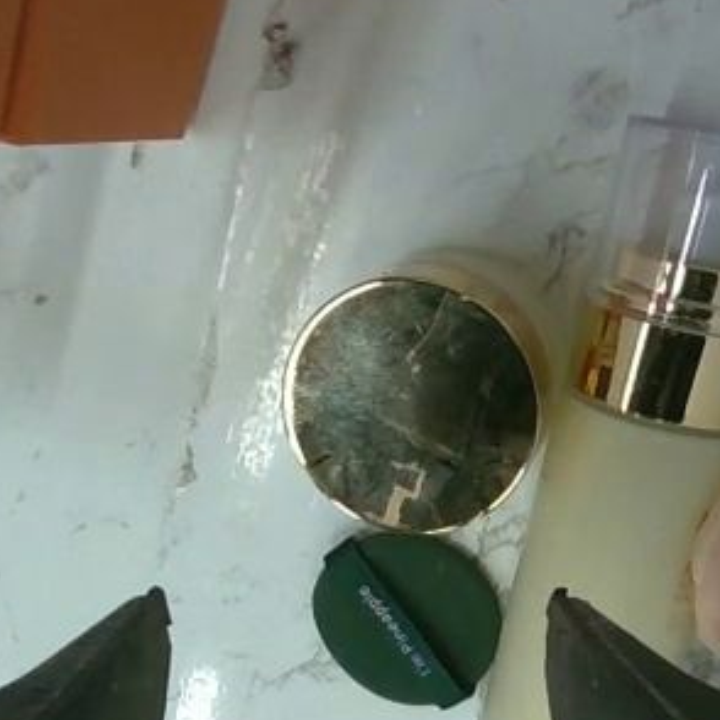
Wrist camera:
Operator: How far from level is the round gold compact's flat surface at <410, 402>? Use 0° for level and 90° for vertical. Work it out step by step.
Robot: Normal (right, down, forward): (-0.28, 0.21, -0.94)
Up: (-0.29, 0.22, -0.93)
Result: 1°
